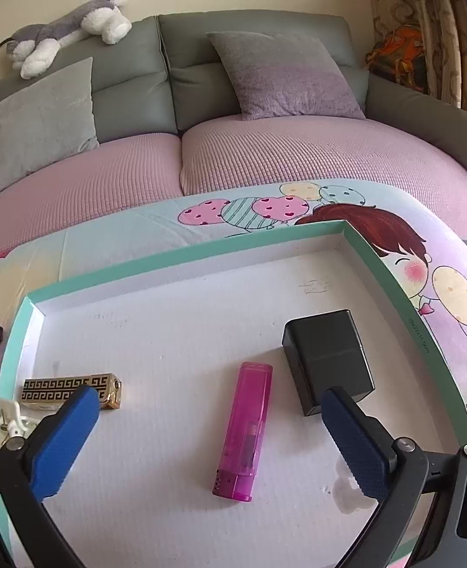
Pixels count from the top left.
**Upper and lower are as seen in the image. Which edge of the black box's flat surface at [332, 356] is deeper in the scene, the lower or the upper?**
Upper.

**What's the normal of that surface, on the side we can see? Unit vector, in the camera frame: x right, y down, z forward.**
(-0.07, -0.59, -0.81)

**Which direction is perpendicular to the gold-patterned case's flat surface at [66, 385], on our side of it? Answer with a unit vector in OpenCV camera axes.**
(-0.09, -0.67, -0.74)

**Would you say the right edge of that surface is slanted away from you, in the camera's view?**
No.

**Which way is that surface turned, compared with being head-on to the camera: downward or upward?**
Up.

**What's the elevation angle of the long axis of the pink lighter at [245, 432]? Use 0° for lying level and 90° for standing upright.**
0°.

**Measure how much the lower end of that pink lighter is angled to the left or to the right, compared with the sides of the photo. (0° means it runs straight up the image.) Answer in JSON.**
{"direction": "left", "degrees": 11}

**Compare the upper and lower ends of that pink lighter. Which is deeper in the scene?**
Upper.

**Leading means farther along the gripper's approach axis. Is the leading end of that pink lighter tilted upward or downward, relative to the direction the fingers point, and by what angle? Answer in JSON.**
{"direction": "up", "degrees": 39}

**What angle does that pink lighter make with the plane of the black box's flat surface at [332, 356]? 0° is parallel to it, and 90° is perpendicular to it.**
7°.

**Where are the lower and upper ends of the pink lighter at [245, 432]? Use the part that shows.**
[230, 500] and [258, 362]

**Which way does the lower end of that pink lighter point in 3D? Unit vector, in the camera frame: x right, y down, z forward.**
(-0.17, 0.73, -0.67)

